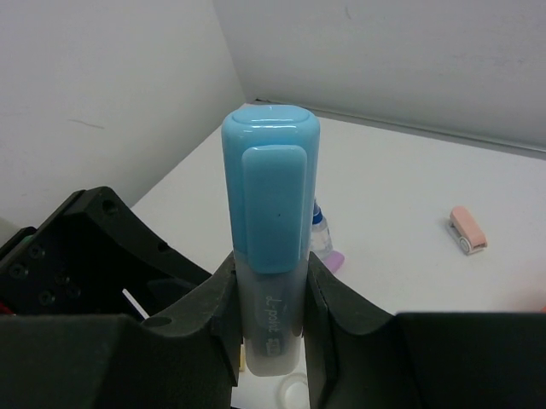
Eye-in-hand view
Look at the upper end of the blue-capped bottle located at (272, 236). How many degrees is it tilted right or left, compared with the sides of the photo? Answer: 1 deg left
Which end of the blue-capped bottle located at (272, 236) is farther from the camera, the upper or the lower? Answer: the lower end
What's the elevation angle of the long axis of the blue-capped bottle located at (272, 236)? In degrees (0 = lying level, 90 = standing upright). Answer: 74 deg
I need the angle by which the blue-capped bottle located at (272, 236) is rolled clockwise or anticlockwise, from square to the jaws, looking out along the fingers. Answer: 0 deg
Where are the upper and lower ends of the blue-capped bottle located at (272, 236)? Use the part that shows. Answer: (269, 106) and (274, 375)
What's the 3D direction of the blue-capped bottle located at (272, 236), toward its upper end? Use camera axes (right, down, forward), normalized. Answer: x=-0.01, y=-0.78, z=-0.63
